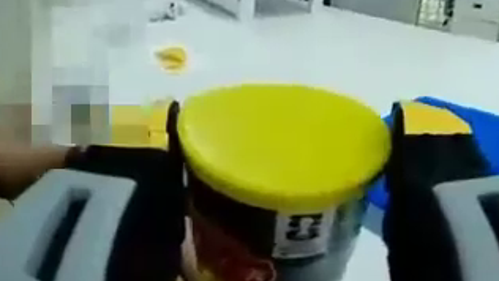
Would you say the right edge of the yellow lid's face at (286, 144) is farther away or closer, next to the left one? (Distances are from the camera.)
farther away
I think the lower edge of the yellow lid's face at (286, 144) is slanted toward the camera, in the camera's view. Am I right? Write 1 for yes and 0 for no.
1
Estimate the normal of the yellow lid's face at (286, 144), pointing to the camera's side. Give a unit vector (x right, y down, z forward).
x=0.08, y=-0.77, z=-0.63
